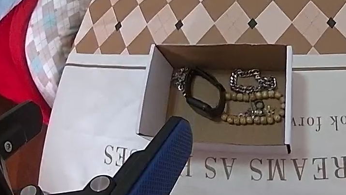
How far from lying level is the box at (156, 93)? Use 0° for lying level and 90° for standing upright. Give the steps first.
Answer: Ends: upper (163, 49); lower (151, 137)
Axis, lower to upper (right, down, forward): x=0.14, y=-0.96, z=0.24
Up: x=-0.36, y=-0.32, z=-0.87
Result: 3°
